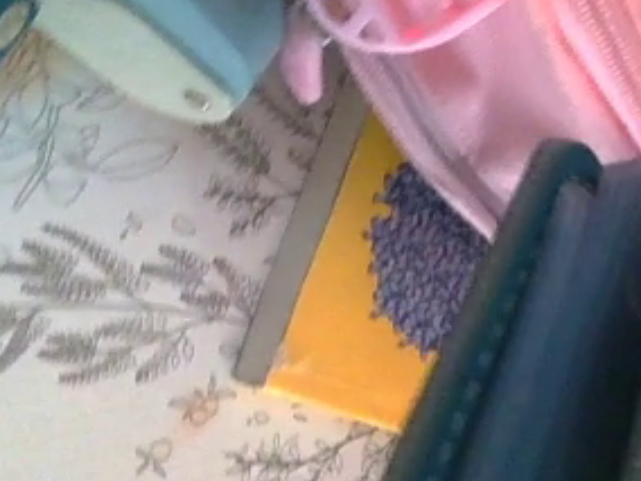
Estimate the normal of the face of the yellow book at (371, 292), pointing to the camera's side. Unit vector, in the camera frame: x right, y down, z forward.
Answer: x=0.66, y=0.08, z=-0.75
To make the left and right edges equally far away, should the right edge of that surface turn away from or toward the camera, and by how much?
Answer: turn it toward the camera by 45°
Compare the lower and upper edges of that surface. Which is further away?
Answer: the lower edge
